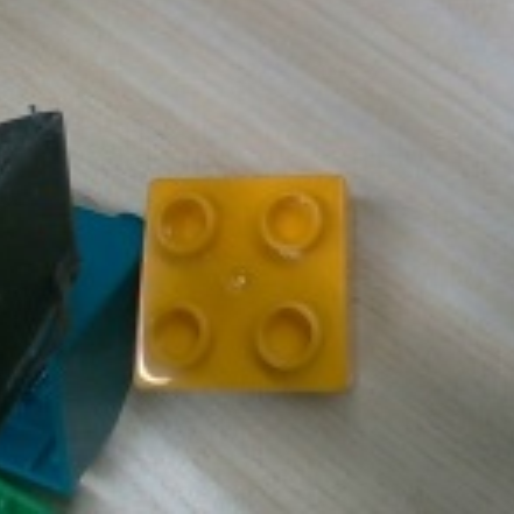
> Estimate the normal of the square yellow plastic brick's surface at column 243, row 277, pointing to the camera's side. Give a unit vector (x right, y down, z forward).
(-0.17, -0.14, -0.98)
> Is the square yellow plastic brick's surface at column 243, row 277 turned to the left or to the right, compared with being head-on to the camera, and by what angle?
to the left by 11°
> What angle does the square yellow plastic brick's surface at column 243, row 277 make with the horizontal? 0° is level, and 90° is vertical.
2°
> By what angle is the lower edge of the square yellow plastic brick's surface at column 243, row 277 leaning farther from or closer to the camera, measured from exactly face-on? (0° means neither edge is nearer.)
closer to the camera by 6°
